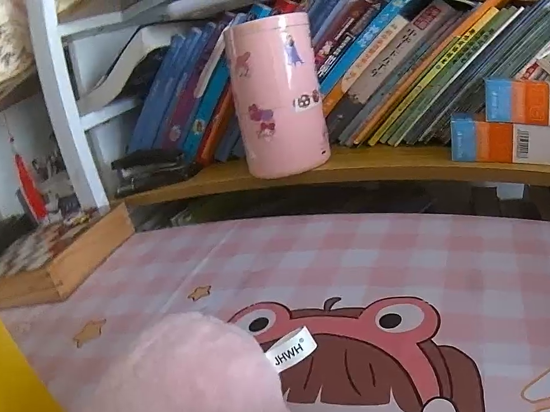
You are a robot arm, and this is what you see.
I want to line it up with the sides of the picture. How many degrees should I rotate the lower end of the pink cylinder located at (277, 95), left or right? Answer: turn it 7° left
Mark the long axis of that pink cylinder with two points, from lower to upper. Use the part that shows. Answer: (288, 175) and (269, 16)
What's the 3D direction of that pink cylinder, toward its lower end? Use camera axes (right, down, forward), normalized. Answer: [0.18, 0.93, 0.32]
